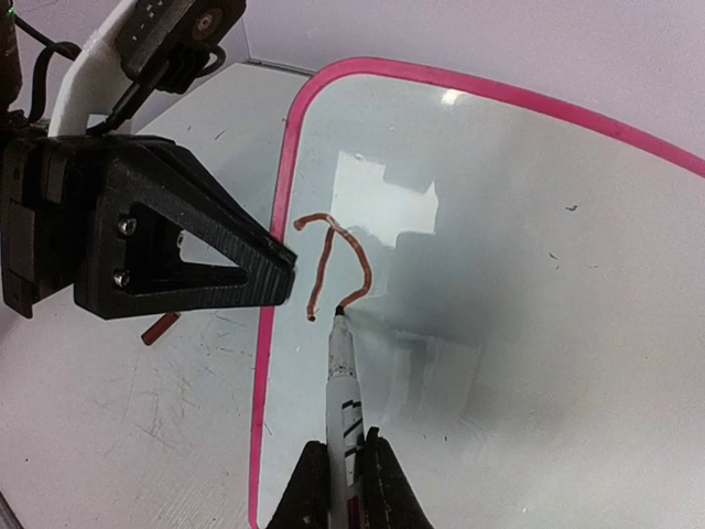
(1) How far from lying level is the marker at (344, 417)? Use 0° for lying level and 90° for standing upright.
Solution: 28°.
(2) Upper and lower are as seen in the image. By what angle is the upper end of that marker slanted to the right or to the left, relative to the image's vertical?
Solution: 2° left.
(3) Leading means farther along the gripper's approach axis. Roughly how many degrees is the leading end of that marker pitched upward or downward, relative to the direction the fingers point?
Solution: 2° up.
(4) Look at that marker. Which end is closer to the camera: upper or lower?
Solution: Lower.
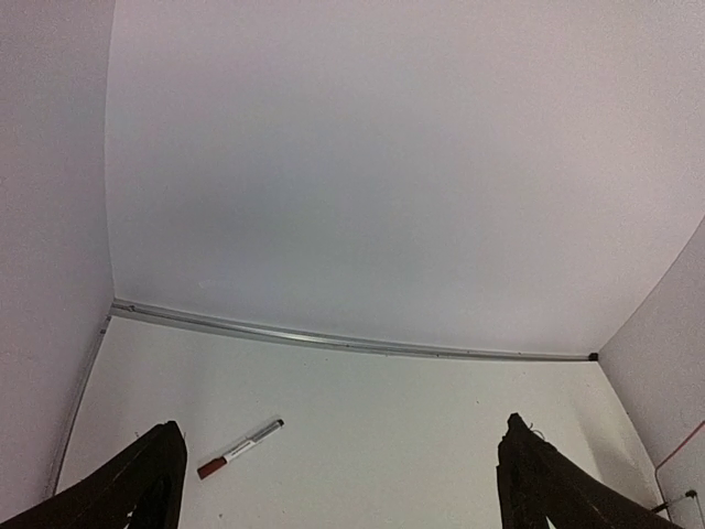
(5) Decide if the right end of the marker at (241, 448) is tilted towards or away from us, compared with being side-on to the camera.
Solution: Away.
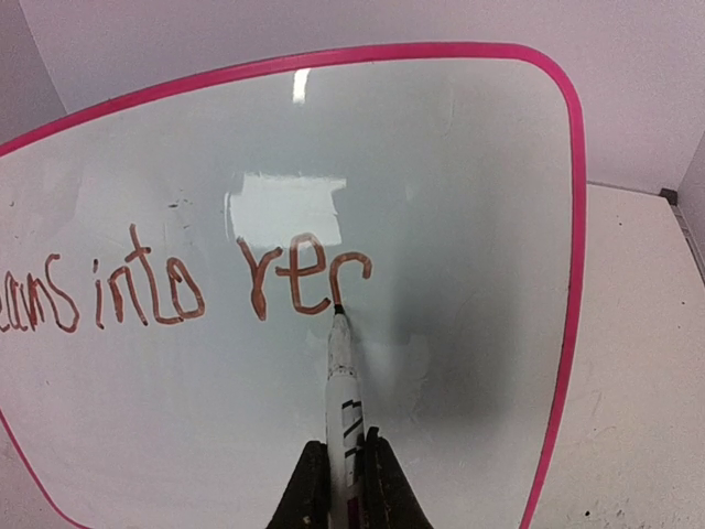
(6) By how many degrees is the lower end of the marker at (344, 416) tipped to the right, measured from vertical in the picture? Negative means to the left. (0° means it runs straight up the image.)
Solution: 2
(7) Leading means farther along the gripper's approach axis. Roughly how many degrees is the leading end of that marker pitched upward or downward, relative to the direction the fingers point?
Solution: 5° down.
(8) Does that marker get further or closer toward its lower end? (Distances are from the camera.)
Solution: Closer.
